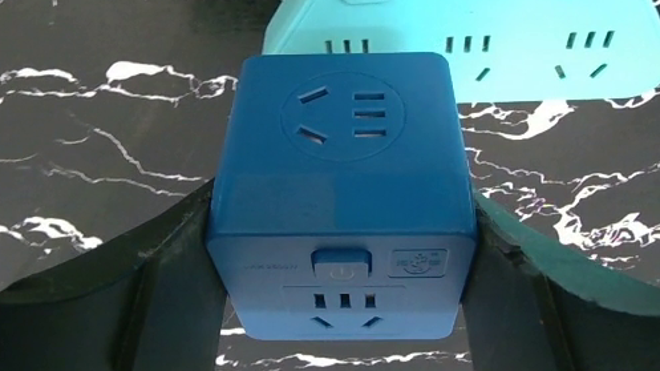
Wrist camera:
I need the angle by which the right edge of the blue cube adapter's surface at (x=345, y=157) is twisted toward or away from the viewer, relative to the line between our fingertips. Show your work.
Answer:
Normal (right, down, forward): (-0.07, -0.51, -0.86)
Line between the fingertips: (1.00, 0.01, -0.04)
Result: 2 deg toward
